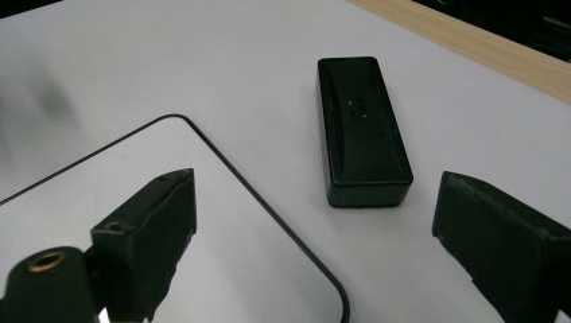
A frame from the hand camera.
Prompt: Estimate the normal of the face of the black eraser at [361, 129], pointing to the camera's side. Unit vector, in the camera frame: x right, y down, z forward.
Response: x=-0.05, y=-0.58, z=-0.81

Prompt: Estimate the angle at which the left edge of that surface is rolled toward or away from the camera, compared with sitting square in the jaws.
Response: away by 4°

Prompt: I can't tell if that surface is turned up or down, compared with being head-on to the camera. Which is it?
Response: up

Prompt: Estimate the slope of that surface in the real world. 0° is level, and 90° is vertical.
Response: 1°

